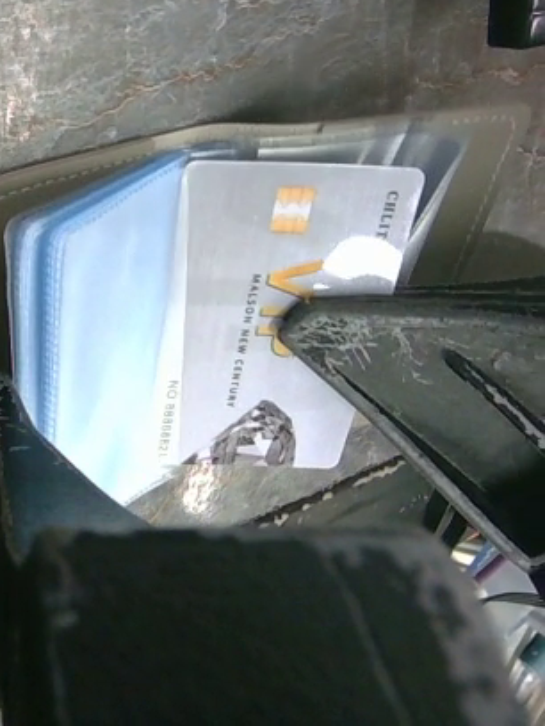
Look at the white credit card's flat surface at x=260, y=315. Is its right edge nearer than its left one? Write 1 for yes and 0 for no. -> 0
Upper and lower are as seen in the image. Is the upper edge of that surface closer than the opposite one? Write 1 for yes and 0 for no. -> 1
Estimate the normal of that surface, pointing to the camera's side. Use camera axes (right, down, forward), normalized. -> (0.41, 0.47, -0.78)
